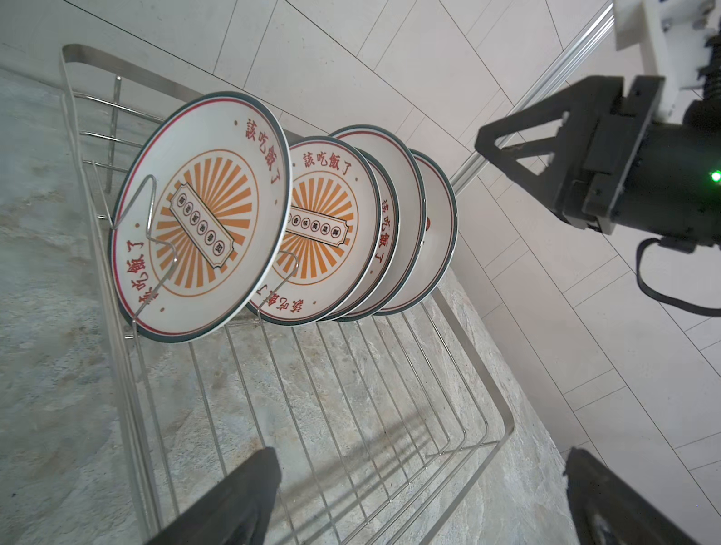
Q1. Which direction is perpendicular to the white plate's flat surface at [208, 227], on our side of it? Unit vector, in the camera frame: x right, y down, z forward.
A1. [-0.47, -0.23, -0.85]

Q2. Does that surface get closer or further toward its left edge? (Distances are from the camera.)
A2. Further.

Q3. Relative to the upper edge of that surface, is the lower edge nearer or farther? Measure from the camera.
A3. Nearer.

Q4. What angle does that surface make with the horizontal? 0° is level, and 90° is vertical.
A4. 69°.

